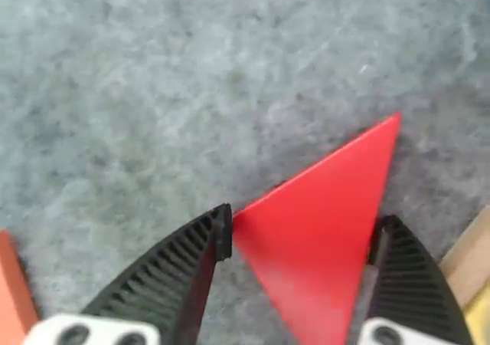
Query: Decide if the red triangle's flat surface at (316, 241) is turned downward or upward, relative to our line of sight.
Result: Down.
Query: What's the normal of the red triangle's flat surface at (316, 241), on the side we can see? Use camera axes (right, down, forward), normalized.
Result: [-0.20, 0.28, -0.94]
